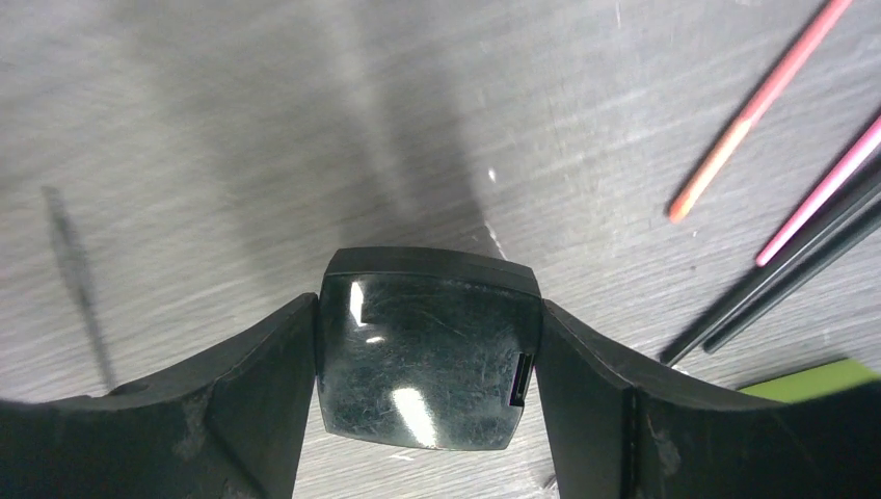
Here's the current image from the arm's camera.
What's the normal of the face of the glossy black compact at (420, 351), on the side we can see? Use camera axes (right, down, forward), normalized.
[0.01, 0.36, -0.93]

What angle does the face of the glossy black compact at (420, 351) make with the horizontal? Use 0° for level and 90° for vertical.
2 degrees

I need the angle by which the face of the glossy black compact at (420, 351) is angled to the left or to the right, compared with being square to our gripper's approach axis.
Left by 1 degree

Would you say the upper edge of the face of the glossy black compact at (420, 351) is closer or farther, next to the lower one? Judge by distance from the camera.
Closer

